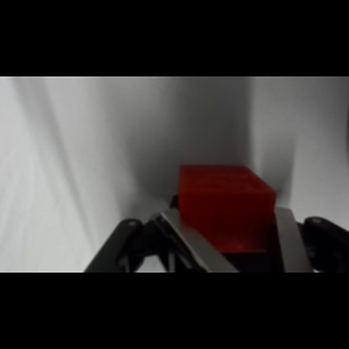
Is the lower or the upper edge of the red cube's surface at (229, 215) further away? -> Lower
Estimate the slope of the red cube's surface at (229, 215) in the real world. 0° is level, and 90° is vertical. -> 4 deg
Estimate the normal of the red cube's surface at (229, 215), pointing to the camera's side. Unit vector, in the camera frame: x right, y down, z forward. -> (-0.03, 0.22, -0.98)
